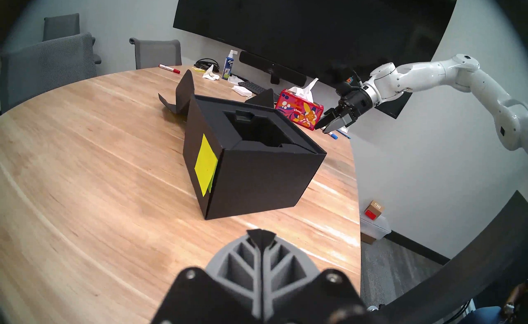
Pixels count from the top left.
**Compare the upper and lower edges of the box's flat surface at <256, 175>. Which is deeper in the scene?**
lower

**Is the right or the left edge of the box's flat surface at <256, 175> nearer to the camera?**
left

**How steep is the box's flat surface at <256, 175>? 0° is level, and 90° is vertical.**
90 degrees

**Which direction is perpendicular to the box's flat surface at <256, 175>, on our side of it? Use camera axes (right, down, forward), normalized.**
x=0.44, y=0.59, z=-0.68

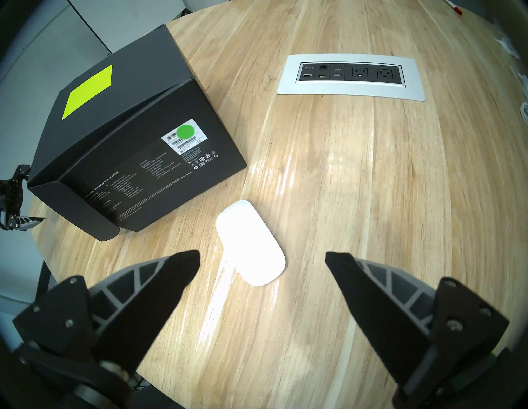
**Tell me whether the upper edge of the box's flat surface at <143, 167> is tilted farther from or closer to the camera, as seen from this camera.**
closer

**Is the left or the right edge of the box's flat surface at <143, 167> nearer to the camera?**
left

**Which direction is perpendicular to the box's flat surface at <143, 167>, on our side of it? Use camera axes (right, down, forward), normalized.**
x=0.49, y=0.76, z=-0.44

